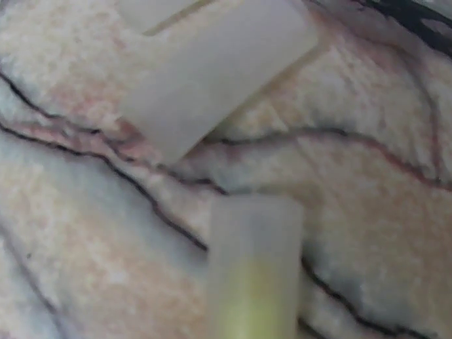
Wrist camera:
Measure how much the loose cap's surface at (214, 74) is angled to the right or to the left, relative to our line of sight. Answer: 4 degrees to the left.
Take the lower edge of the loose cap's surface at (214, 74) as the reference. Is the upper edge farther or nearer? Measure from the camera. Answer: Farther.
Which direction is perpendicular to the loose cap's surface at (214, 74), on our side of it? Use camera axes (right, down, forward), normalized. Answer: (-0.04, -0.20, -0.98)
